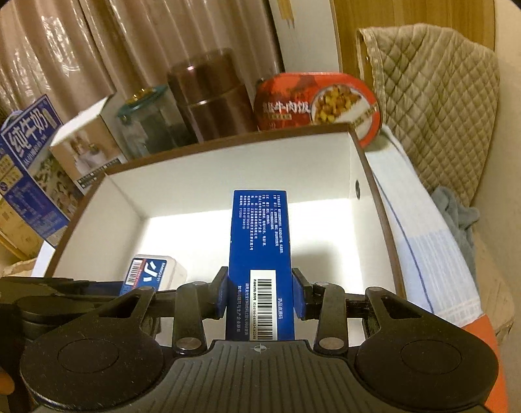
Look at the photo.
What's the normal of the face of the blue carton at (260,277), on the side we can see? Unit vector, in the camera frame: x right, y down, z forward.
[0.01, -0.62, -0.78]
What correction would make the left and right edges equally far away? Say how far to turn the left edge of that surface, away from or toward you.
0 deg
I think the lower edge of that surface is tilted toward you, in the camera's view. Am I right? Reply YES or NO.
YES
